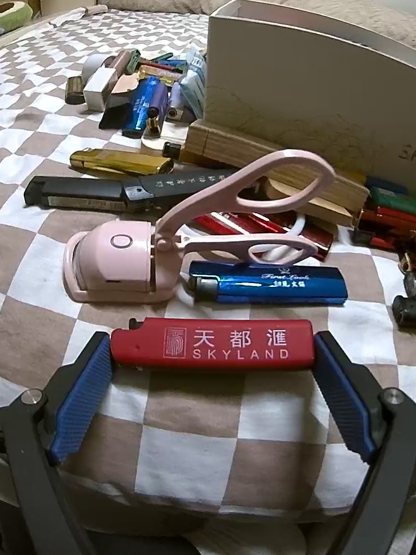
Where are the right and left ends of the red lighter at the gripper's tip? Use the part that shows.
(314, 343) and (109, 339)
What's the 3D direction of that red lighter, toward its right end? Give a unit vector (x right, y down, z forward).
(1.00, 0.01, -0.07)
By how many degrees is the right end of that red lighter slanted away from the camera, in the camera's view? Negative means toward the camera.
-3
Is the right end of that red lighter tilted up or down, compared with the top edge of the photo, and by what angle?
1° down
